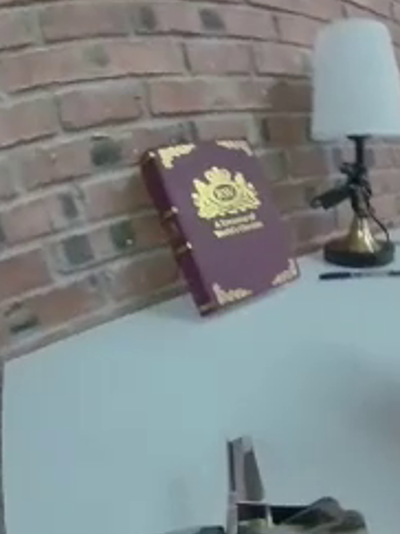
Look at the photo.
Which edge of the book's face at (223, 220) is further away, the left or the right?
Right
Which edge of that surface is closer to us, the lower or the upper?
Lower
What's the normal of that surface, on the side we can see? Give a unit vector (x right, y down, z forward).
[0.40, -0.24, -0.89]
